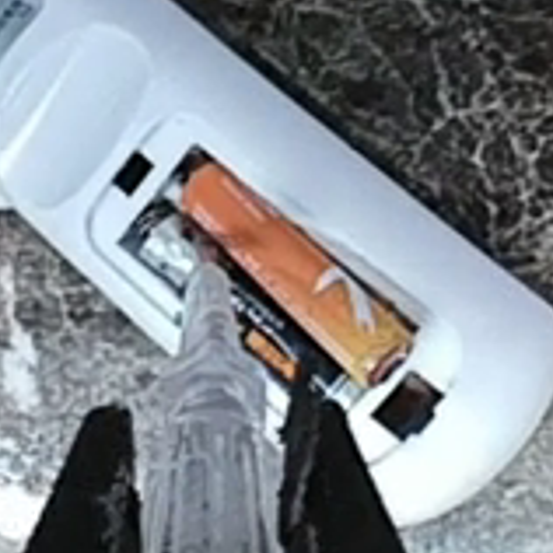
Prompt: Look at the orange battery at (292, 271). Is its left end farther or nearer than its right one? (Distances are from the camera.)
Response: Farther.

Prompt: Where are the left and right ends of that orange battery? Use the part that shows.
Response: (190, 173) and (394, 367)

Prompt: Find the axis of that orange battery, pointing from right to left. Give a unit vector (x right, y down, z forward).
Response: x=-0.70, y=-0.69, z=0.19

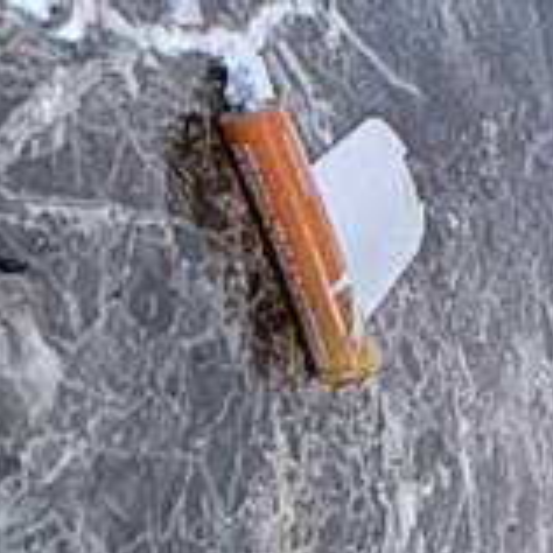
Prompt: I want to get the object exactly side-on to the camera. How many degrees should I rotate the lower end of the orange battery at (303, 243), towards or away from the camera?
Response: Turn it 16° towards the camera.

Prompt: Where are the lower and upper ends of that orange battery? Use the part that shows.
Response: (348, 383) and (251, 105)

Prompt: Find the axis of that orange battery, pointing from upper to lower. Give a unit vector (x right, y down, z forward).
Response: x=0.29, y=0.91, z=0.28

